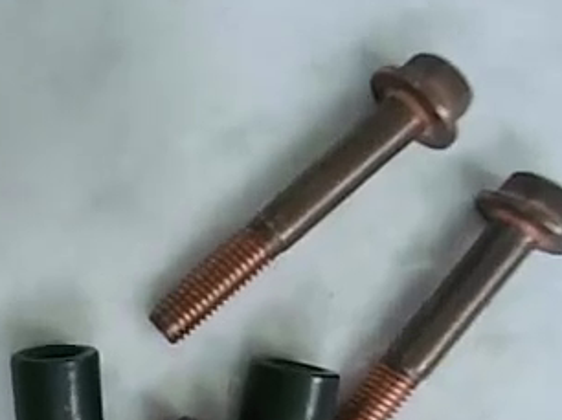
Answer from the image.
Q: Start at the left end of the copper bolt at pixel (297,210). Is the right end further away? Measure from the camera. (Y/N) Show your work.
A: Ends: right (456,68); left (160,331)
Axis, left to right (right, down, forward): [0.72, -0.66, 0.22]
Result: Y
